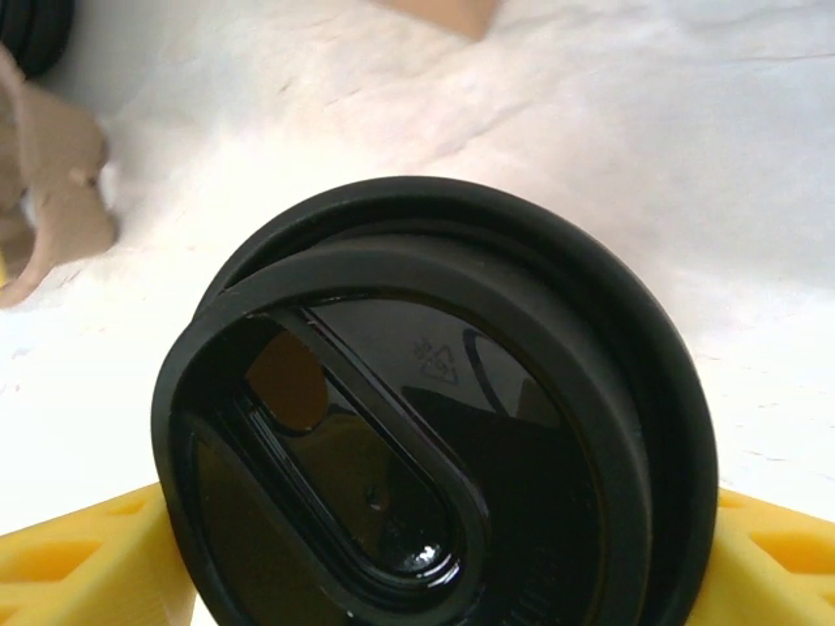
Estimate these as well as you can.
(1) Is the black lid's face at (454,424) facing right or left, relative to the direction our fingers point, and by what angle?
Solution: 21° left
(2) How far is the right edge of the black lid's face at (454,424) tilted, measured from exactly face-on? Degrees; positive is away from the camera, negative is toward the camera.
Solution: -18
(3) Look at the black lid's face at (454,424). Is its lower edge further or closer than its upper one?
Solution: further
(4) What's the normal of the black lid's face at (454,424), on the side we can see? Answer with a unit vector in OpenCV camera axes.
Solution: (-0.34, 0.22, -0.91)
